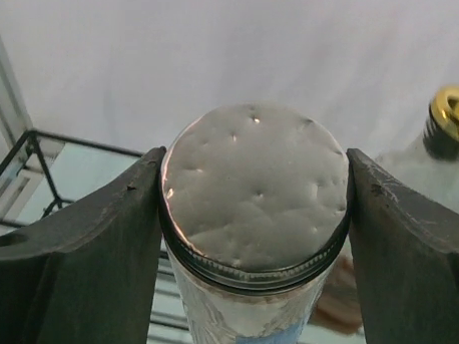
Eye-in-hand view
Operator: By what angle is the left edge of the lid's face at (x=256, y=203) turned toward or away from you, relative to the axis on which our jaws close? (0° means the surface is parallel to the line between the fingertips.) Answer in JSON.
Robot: {"direction": "toward", "degrees": 1}
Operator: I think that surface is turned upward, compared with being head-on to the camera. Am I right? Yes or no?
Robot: yes
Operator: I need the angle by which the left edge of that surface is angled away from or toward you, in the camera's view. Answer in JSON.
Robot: {"direction": "away", "degrees": 1}
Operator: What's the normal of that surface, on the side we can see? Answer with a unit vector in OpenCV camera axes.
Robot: x=-0.06, y=-0.46, z=-0.89
